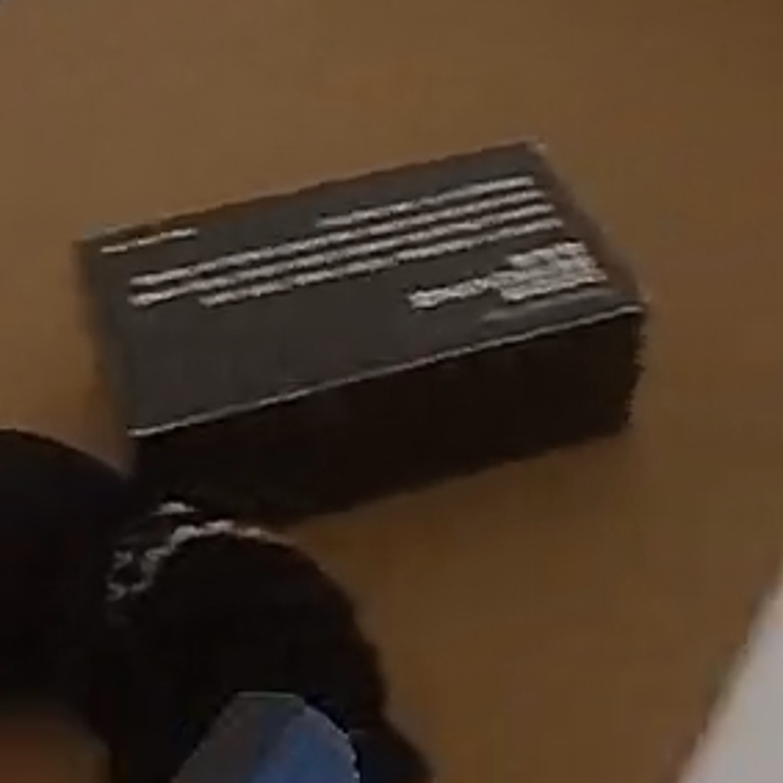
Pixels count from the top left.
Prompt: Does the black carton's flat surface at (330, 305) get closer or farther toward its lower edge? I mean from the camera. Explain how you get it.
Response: Normal (right, down, forward): x=-0.05, y=-0.71, z=-0.70
Result: closer

